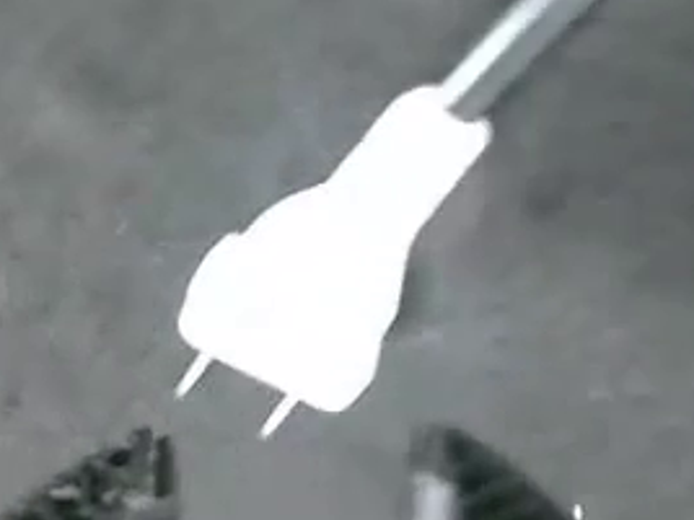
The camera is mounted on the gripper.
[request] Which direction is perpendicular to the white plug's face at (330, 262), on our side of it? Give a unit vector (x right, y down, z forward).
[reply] [-0.12, 0.63, -0.77]
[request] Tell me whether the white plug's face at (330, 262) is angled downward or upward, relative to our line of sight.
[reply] down
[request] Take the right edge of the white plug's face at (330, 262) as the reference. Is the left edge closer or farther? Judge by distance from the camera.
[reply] farther
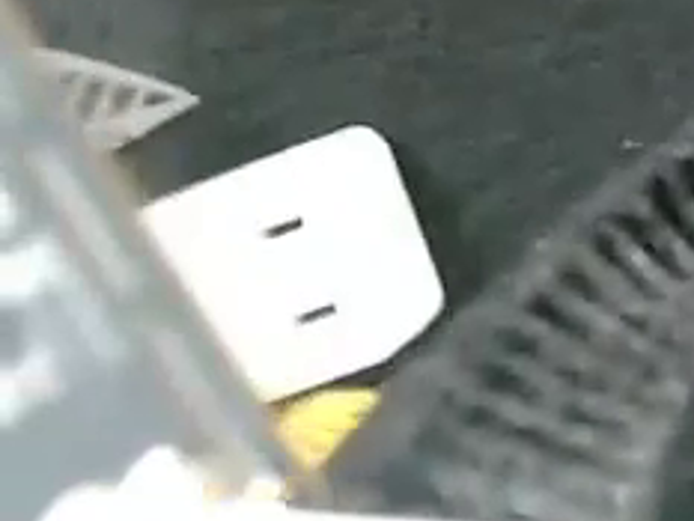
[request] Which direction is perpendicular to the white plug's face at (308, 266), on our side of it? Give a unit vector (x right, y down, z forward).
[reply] [-0.34, 0.21, -0.92]
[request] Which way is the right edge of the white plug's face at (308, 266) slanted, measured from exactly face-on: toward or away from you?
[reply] toward
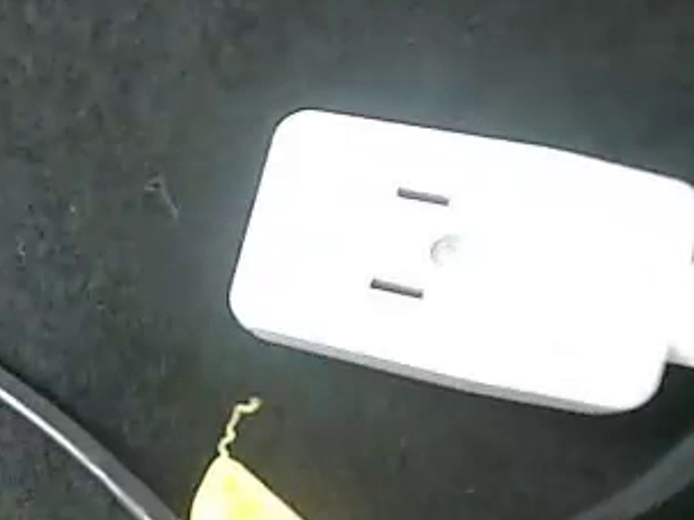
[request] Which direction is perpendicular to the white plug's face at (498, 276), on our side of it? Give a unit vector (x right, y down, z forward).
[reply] [0.03, -0.13, -0.99]
